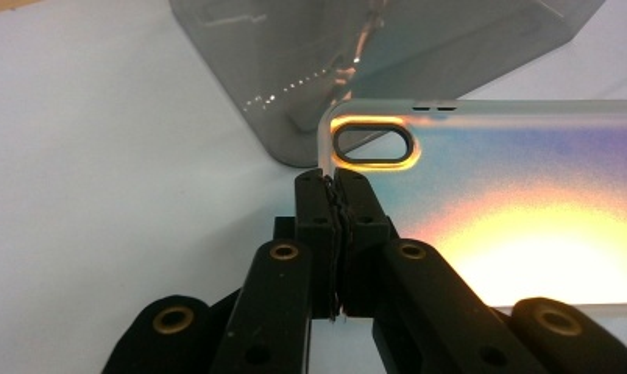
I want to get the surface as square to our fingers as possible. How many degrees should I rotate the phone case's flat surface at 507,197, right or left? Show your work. Normal (right, down, forward): [0.03, -0.22, -0.98]
Fingers: [-0.05, -0.30, 0.95]
Result: Turn it 1 degree right
